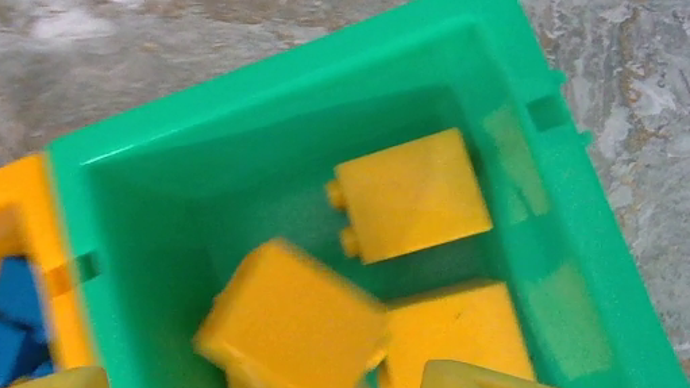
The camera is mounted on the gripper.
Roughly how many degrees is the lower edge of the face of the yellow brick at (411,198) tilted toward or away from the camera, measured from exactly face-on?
5° toward the camera
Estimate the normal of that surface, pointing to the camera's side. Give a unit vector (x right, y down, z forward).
(-0.10, -0.09, -0.99)
